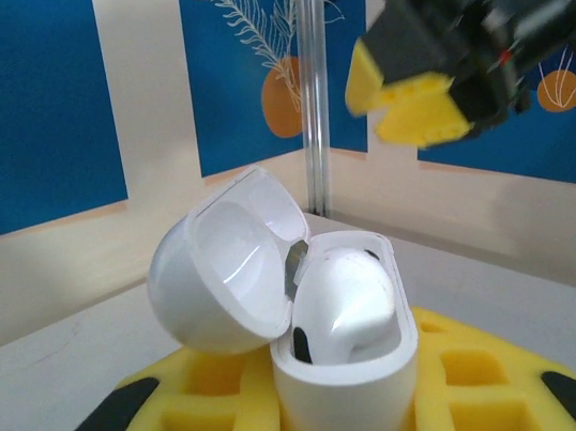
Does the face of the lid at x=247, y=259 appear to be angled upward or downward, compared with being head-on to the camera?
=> Upward
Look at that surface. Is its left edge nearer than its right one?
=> Yes
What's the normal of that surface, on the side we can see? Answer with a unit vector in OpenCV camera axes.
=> [0.66, -0.66, -0.35]
